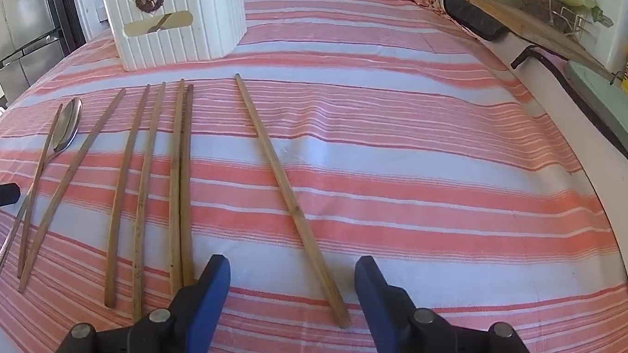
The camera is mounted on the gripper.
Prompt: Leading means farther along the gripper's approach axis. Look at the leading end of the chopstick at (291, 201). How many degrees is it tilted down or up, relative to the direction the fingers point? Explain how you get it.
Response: Ends: upper (236, 74); lower (347, 327)
Axis, lower to upper (right, down, forward): [-0.37, -0.68, 0.63]
Fingers: [-0.08, -0.23, 0.97]
Result: 33 deg up

